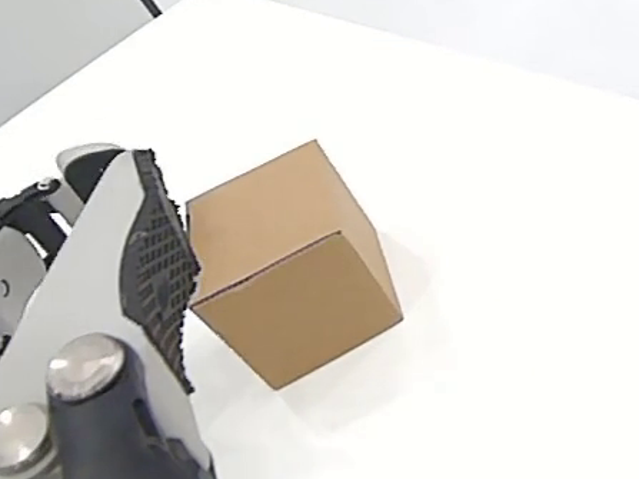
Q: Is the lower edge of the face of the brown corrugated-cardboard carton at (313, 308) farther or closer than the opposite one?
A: farther
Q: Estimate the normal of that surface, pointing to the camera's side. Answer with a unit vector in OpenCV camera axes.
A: x=0.21, y=0.64, z=-0.74
